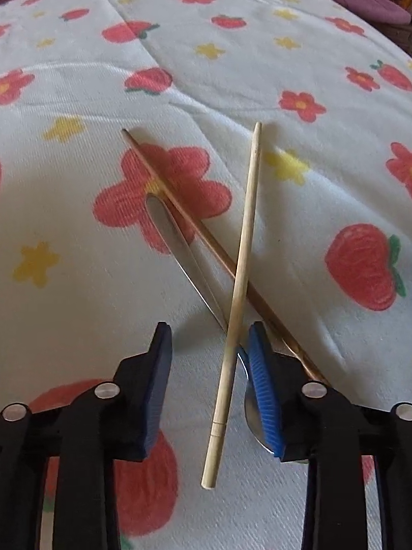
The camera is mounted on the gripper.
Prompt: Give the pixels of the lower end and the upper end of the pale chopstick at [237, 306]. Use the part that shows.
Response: [208, 489] and [258, 121]

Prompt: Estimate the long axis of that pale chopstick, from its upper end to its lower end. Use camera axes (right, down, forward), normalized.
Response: [-0.16, 0.92, -0.35]

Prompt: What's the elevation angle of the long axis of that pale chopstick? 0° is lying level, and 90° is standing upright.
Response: 1 degree

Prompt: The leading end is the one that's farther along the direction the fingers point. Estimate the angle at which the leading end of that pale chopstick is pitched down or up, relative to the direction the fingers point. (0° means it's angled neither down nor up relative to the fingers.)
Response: 50 degrees up

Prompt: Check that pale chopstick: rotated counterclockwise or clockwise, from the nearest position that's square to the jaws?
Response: clockwise

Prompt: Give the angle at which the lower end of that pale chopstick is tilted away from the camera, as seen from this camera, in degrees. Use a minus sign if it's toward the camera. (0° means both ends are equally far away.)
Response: -23

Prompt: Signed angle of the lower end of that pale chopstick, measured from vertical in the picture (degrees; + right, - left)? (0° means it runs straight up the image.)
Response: -8

